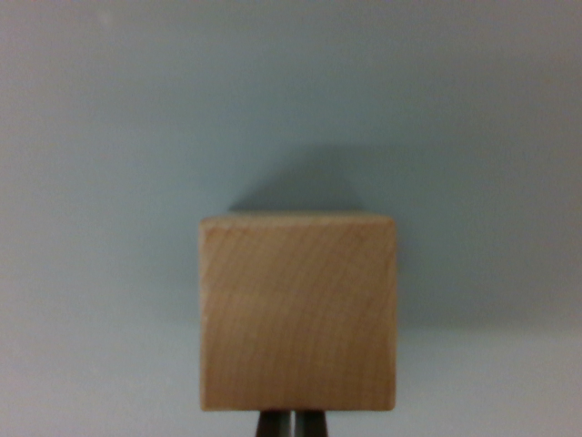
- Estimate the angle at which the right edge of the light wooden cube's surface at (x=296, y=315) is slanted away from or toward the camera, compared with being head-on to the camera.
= toward by 1 degree
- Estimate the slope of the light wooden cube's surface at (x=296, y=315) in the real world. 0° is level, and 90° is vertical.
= 3 degrees
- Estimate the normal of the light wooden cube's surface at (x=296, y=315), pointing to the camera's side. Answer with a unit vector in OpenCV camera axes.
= x=-0.03, y=0.07, z=-1.00
